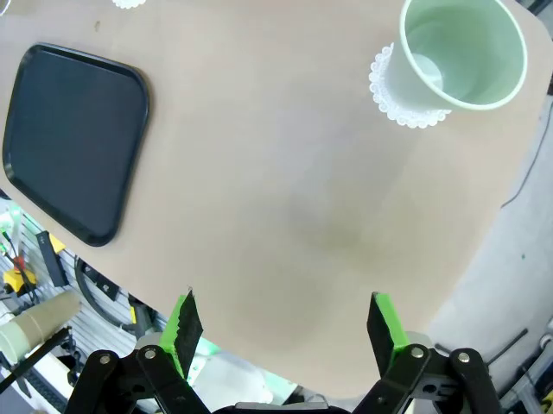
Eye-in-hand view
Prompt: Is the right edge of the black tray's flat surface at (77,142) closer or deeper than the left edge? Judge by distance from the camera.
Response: closer

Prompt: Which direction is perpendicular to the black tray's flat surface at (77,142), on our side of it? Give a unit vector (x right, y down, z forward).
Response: (-0.22, 0.21, -0.95)

